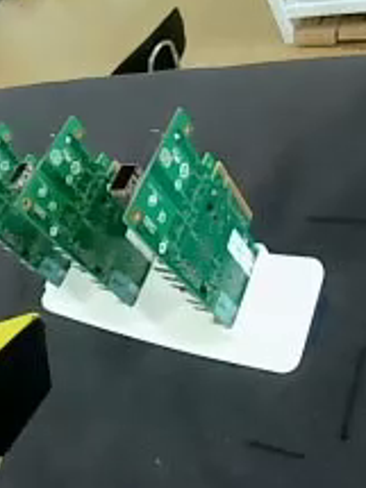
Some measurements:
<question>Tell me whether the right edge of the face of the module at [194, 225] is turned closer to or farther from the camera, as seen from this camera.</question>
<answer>farther</answer>
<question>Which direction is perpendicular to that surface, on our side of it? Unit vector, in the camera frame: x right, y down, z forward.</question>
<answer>(0.83, 0.11, -0.55)</answer>
